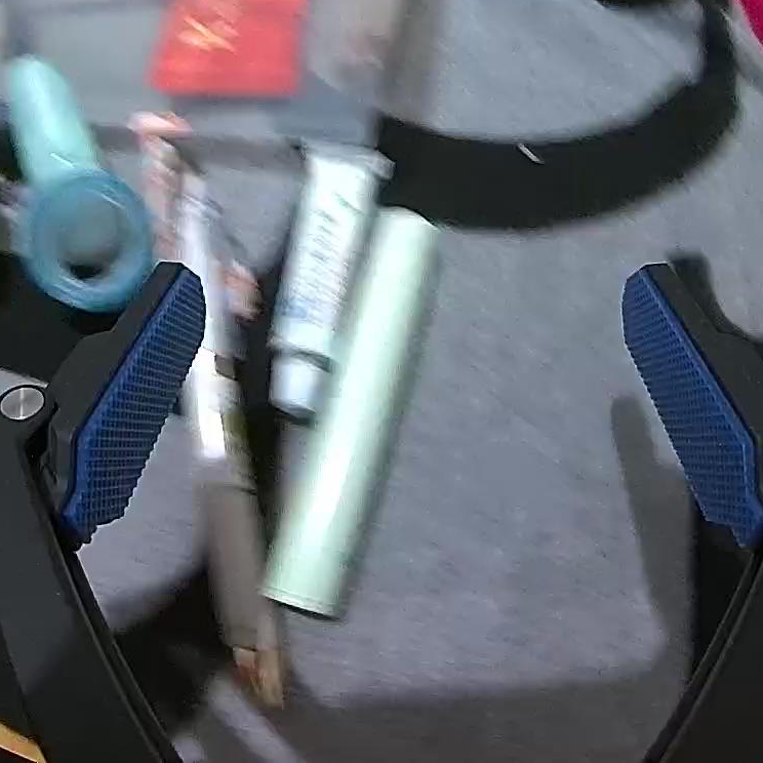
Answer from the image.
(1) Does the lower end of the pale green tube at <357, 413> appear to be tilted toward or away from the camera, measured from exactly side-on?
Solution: toward
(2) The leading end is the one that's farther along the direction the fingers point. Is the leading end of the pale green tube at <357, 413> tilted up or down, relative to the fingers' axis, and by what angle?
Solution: up by 30 degrees
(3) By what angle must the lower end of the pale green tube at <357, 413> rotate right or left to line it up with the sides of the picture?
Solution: turn it right by 16 degrees
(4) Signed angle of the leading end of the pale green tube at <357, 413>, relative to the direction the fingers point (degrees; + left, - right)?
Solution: -15
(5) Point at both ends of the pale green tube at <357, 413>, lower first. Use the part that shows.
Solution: <299, 609> and <414, 212>
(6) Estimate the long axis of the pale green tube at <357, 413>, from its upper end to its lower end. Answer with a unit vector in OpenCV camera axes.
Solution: x=-0.24, y=0.91, z=-0.34
